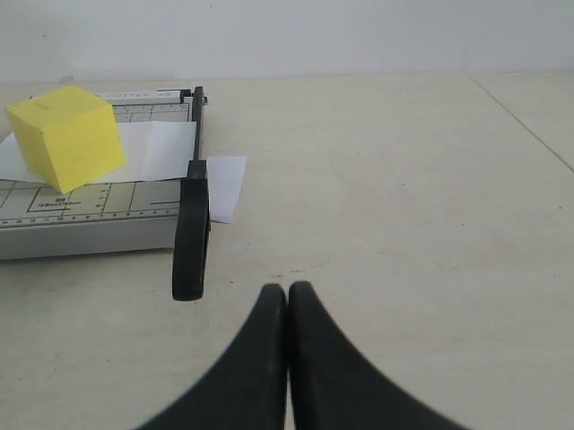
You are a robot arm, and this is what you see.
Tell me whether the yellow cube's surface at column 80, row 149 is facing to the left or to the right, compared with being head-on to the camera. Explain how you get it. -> Normal (right, down, forward): (0.78, 0.42, -0.46)
Result: right
